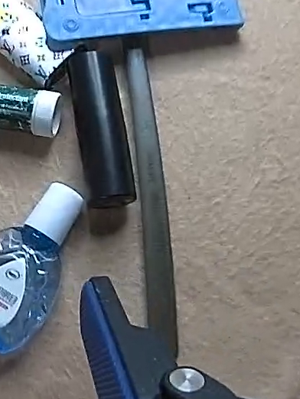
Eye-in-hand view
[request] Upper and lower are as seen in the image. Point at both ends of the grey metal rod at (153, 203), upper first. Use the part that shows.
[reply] (132, 47) and (162, 359)
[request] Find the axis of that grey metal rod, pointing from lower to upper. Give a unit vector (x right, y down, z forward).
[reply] x=-0.10, y=-0.98, z=0.17
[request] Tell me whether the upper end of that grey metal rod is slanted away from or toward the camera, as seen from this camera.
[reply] Away
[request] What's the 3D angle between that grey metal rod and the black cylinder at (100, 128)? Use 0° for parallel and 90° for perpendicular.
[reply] 5 degrees
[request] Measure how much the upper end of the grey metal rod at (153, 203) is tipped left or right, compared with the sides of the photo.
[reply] 6 degrees left
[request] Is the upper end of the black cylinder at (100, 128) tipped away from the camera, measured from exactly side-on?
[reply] Yes
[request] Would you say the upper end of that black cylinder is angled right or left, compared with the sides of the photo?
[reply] Left
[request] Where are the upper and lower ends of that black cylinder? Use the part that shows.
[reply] (83, 48) and (116, 209)
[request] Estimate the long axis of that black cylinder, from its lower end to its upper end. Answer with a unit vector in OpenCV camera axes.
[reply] x=-0.19, y=-0.97, z=0.16
